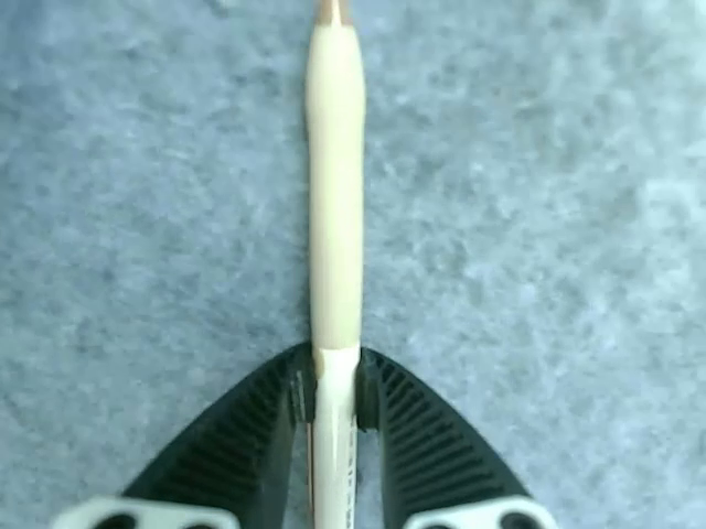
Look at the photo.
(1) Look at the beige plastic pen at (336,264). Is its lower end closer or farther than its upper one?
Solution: Farther.
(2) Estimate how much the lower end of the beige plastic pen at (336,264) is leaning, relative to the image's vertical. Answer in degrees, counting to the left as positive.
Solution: 0
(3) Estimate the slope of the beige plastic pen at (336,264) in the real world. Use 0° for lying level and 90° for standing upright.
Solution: 2 degrees.
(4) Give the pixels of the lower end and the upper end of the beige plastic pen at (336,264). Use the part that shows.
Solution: (335,528) and (336,0)
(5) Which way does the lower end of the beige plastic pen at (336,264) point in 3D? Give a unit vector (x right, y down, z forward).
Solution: (-0.02, 0.93, 0.36)
